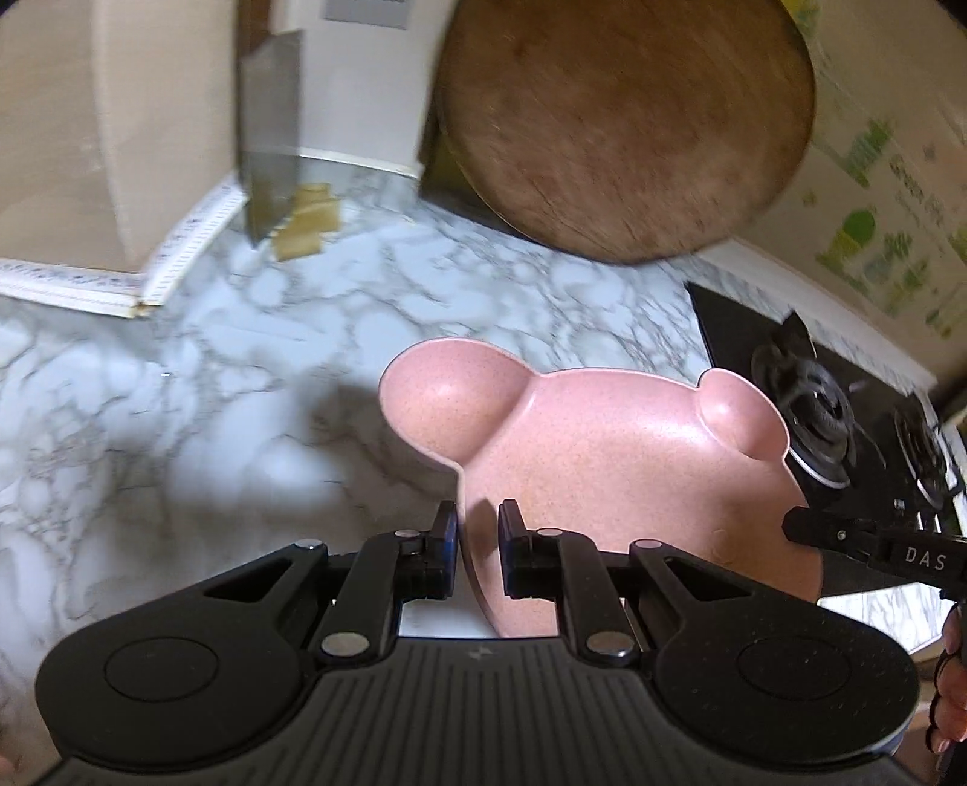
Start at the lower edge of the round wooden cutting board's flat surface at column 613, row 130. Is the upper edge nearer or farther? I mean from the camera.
Nearer
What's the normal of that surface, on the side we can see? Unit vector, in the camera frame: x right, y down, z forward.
(-0.02, 0.82, -0.57)
